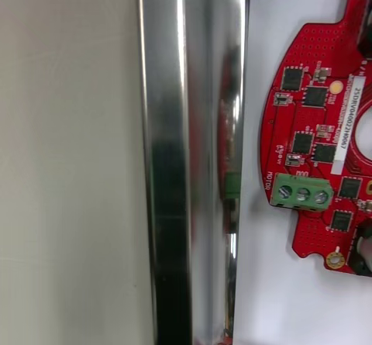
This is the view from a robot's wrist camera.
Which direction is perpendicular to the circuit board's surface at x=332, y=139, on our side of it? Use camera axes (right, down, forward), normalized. (-0.21, 0.03, -0.98)
